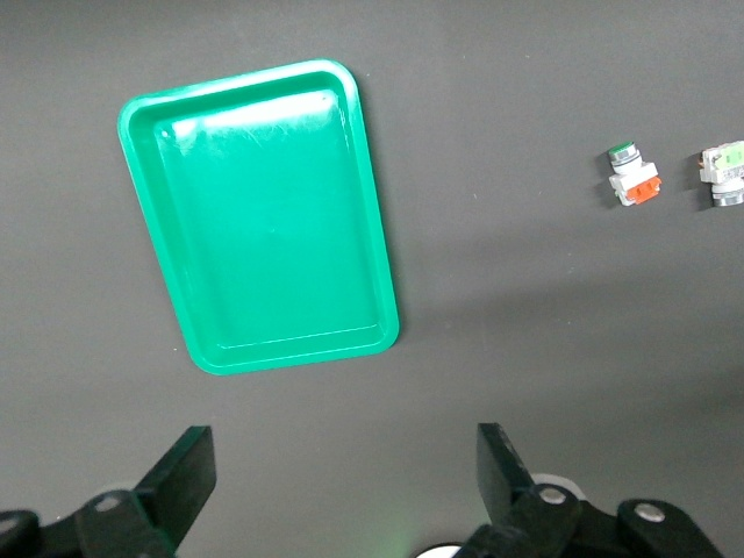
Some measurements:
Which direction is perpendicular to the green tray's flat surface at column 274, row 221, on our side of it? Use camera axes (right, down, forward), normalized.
[-0.06, 0.28, -0.96]

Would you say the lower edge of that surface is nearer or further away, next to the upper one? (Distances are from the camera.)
Further away.

